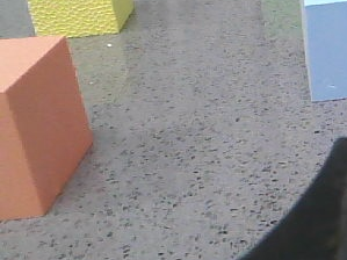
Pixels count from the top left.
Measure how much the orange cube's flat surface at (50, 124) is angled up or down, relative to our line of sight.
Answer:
Up by 6 deg.
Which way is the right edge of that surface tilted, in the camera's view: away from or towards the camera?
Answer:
Away.
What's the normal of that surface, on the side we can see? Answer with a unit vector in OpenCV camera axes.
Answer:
[0.96, -0.06, -0.27]
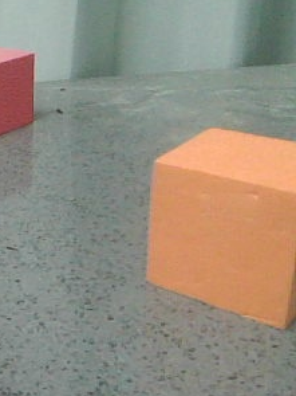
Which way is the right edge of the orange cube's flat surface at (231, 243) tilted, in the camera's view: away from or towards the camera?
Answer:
Towards.
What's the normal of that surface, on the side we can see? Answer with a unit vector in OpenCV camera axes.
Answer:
[-0.45, 0.33, -0.83]
